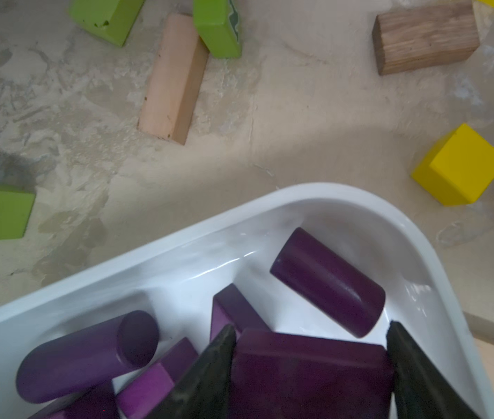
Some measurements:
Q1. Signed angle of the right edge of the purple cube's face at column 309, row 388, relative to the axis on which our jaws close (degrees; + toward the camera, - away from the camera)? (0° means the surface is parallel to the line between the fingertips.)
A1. 1

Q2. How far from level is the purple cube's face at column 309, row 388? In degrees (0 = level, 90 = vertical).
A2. 5 degrees

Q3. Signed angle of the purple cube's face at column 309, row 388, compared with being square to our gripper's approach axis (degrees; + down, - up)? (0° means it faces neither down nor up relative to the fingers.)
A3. -25

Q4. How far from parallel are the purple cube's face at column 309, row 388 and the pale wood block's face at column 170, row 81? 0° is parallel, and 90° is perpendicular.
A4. 4 degrees

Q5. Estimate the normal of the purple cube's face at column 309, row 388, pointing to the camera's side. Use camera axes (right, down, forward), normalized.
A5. (-0.29, 0.03, -0.96)

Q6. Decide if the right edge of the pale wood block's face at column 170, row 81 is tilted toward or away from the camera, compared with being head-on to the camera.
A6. toward the camera

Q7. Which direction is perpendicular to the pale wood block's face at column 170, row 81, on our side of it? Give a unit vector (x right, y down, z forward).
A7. (-0.30, -0.04, -0.95)

